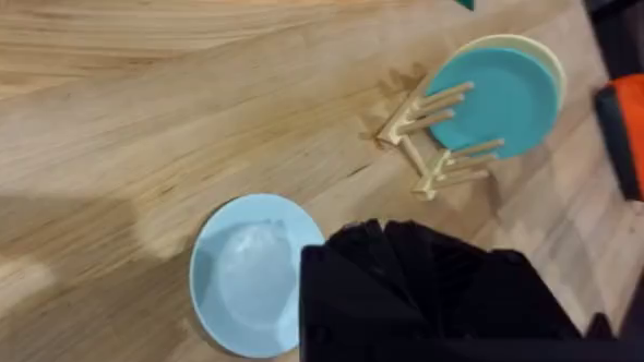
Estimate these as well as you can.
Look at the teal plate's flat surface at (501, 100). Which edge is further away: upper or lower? Lower
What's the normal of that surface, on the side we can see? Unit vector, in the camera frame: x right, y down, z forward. (-0.44, 0.57, -0.70)
